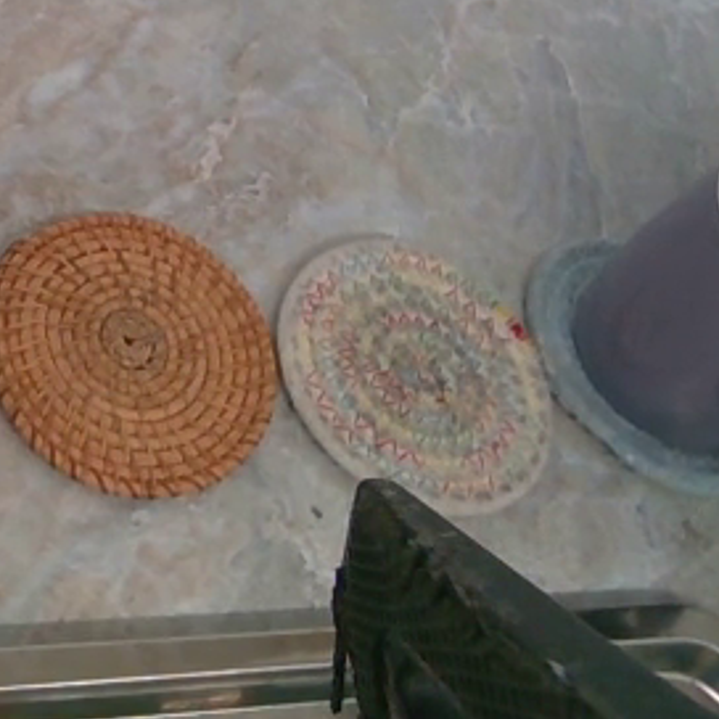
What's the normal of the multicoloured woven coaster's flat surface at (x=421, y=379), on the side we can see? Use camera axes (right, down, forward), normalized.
x=0.46, y=-0.42, z=-0.78

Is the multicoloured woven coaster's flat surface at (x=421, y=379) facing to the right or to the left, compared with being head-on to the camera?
Right

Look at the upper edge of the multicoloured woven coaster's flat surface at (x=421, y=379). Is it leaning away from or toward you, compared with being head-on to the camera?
Away

